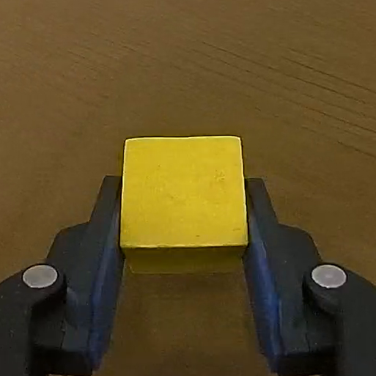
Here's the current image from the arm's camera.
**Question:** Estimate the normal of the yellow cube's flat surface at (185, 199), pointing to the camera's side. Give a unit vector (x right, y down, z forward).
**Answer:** (-0.06, -0.46, -0.89)

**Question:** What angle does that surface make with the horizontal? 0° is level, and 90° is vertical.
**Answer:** 3 deg

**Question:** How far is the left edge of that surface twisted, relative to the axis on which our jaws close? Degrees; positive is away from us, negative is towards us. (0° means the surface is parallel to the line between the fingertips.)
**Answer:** 5

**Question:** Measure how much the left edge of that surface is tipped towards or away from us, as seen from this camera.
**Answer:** away from us by 4 deg

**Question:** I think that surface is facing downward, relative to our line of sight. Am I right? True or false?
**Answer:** false

